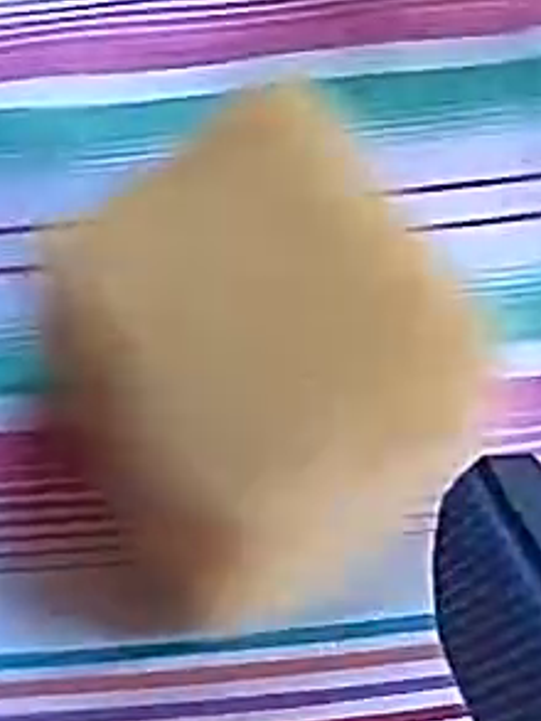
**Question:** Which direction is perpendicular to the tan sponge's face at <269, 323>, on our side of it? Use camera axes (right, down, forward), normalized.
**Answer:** [0.04, -0.46, -0.89]

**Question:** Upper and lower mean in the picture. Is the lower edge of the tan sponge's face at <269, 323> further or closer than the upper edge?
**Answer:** closer

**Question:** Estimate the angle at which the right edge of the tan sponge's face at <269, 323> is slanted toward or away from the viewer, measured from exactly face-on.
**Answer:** away by 2°

